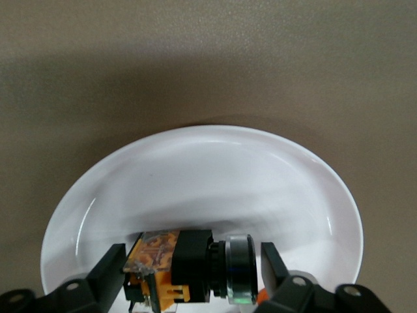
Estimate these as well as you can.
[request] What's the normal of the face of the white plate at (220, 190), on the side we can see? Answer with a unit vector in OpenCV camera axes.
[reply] x=0.08, y=0.38, z=-0.92
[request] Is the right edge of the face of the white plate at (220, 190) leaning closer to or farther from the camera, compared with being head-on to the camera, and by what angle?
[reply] 8 deg farther
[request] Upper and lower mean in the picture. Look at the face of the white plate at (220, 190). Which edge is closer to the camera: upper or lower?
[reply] upper
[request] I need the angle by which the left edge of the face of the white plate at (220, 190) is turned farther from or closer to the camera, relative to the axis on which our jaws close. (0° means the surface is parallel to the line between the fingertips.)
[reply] 4 deg closer
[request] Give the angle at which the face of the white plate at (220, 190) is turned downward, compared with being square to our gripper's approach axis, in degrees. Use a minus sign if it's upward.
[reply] 16
